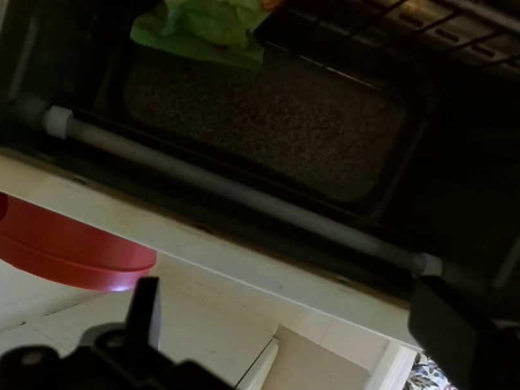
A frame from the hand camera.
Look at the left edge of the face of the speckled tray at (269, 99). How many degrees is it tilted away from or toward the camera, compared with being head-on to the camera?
8 degrees toward
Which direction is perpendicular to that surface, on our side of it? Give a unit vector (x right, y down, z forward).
(0.12, 0.15, -0.98)
